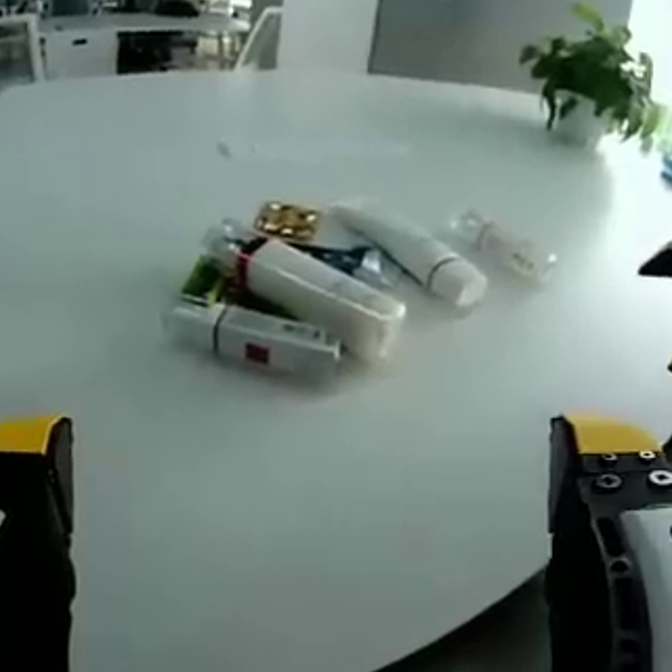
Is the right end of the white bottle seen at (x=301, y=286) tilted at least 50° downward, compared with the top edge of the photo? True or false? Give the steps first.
Ends: right (x=397, y=336); left (x=207, y=234)
Result: false
